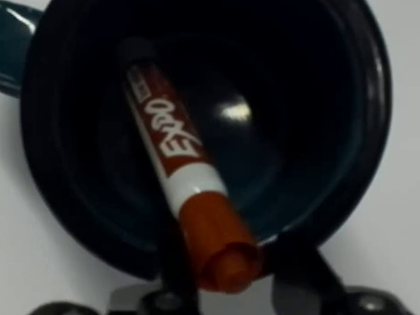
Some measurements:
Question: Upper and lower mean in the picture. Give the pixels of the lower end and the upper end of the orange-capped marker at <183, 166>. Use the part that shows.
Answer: <241, 291> and <125, 41>

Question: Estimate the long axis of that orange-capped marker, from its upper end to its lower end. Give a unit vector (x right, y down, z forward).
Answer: (0.31, 0.59, -0.74)

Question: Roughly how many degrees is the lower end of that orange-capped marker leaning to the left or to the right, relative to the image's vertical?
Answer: Right by 25°

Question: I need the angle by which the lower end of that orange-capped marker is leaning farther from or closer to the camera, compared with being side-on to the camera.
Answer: Closer by 51°

